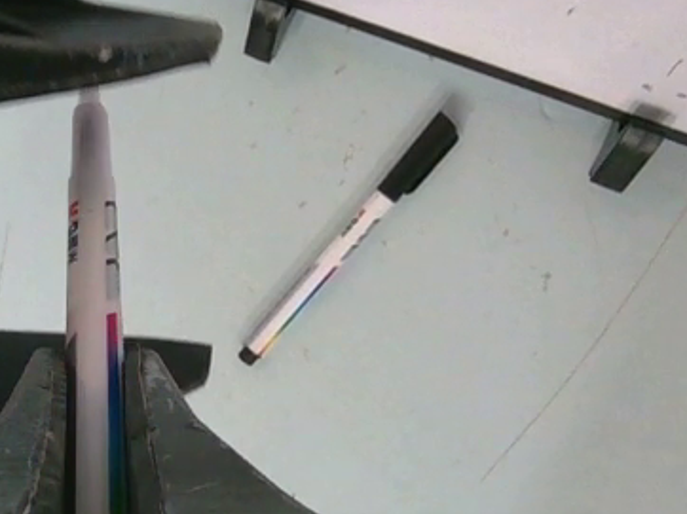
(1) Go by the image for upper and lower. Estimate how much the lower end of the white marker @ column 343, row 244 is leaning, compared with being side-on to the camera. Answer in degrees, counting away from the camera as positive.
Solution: 8
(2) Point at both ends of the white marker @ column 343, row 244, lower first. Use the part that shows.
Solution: column 241, row 359 and column 452, row 120
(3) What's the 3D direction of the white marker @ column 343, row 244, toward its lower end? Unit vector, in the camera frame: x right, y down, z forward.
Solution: [-0.64, 0.75, 0.14]
